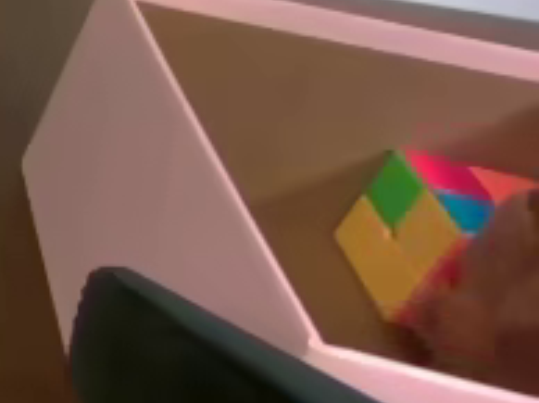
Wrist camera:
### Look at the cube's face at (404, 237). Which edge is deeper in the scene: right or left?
Left.

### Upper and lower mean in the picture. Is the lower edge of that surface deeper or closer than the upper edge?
Closer.

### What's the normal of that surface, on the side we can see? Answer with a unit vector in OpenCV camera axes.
[-0.83, -0.14, -0.54]

